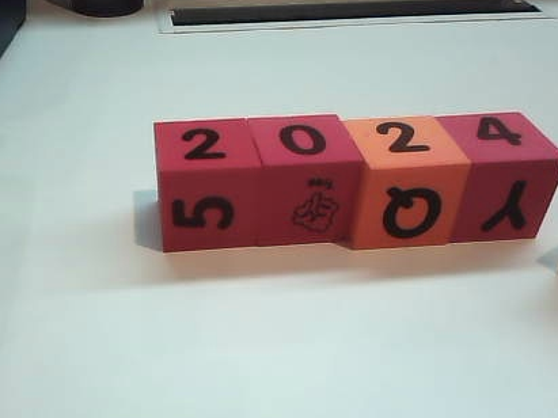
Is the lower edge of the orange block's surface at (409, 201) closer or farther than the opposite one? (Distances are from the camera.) farther
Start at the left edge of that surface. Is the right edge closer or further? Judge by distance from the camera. further
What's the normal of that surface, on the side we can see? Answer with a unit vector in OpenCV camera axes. x=0.19, y=0.57, z=-0.80
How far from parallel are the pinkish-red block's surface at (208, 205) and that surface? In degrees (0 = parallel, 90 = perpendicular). 1°
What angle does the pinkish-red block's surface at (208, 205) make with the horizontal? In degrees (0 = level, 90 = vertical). 89°
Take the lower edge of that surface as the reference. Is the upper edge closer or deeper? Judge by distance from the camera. closer
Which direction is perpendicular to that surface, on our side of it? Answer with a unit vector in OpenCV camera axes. x=0.19, y=0.59, z=-0.79
